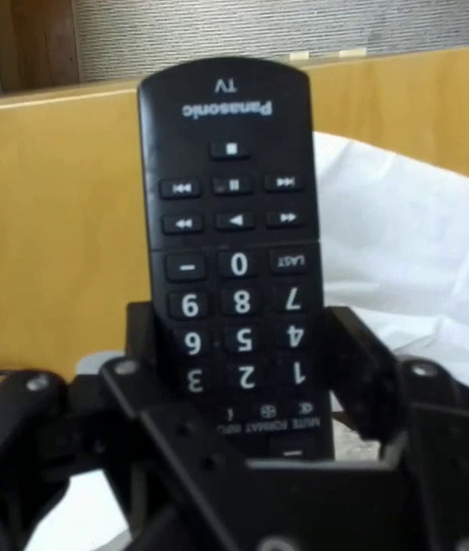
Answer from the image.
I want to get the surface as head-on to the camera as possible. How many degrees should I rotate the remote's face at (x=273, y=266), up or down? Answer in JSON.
{"turn": "down", "degrees": 3}

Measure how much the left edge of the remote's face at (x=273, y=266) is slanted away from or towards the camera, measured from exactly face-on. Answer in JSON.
{"direction": "towards", "degrees": 15}

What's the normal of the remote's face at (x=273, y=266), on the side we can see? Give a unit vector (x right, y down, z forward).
[0.20, -0.04, -0.98]

